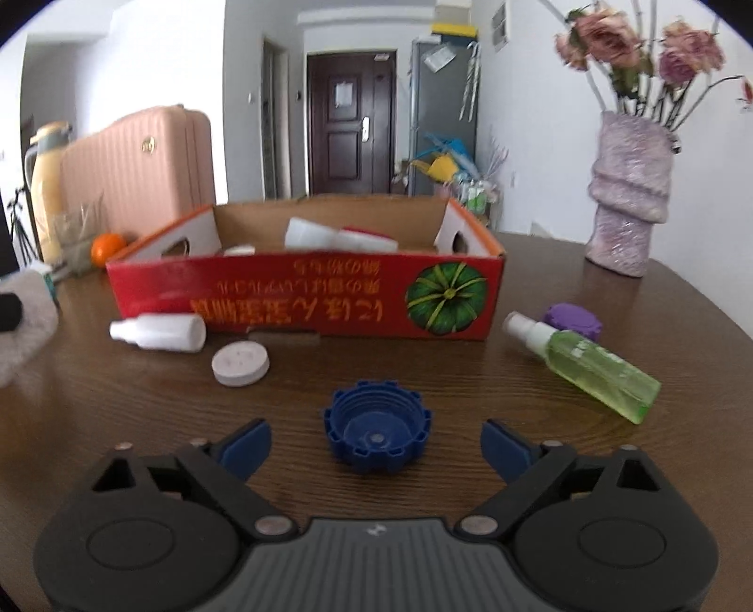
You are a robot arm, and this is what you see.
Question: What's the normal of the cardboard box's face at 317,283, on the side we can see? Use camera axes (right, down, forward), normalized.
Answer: (-0.02, 0.51, -0.86)

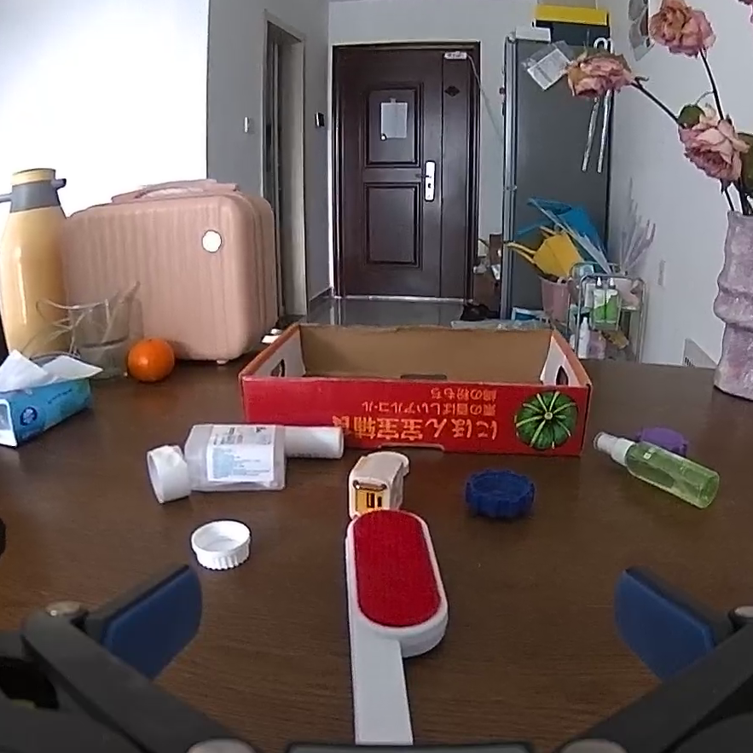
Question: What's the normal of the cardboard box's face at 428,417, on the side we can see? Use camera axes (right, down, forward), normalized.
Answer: (-0.12, 0.34, -0.93)

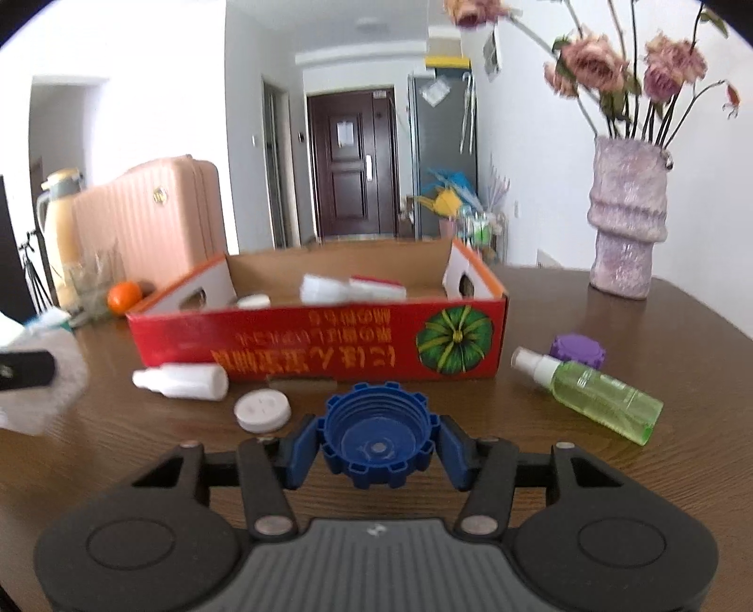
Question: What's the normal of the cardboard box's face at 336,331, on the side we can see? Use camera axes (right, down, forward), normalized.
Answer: (-0.03, 0.41, -0.91)

